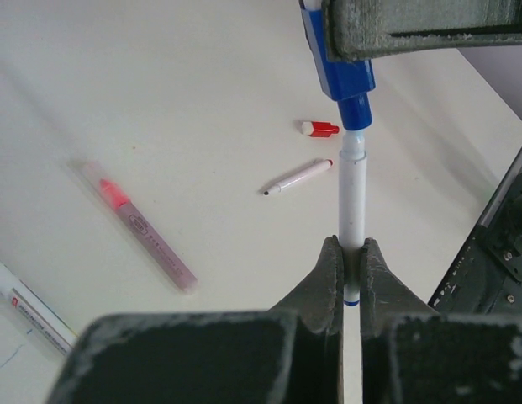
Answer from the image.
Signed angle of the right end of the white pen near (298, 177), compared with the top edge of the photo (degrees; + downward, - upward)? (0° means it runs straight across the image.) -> -26
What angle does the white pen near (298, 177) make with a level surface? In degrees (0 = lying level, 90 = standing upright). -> 1 degree
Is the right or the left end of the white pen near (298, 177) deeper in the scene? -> Right
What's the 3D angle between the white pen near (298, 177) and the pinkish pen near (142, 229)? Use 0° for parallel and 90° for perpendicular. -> 85 degrees
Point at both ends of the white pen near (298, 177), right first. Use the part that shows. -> (332, 160) and (263, 194)
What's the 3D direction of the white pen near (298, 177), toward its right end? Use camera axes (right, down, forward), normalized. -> x=0.77, y=-0.40, z=0.49
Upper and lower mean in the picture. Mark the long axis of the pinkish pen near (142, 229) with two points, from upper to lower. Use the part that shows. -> (85, 164) and (192, 288)
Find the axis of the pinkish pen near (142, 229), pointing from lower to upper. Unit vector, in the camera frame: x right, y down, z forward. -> x=-0.64, y=-0.74, z=0.23
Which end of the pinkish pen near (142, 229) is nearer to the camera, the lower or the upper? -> Lower
